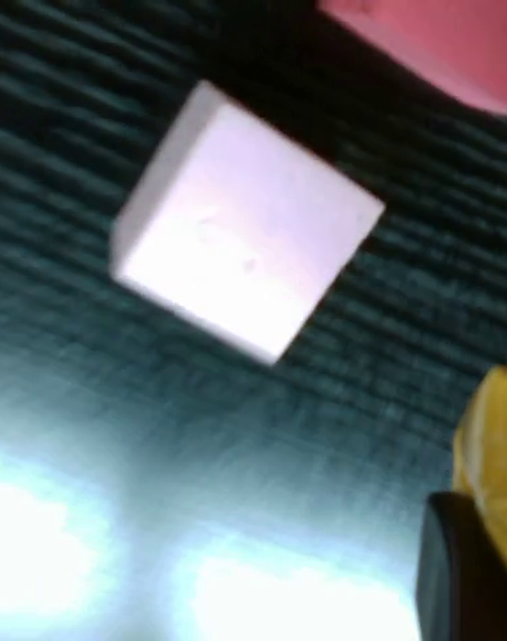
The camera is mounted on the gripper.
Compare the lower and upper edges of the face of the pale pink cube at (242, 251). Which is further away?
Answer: Lower
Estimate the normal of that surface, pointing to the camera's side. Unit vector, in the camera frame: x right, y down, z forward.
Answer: x=0.15, y=0.37, z=-0.92
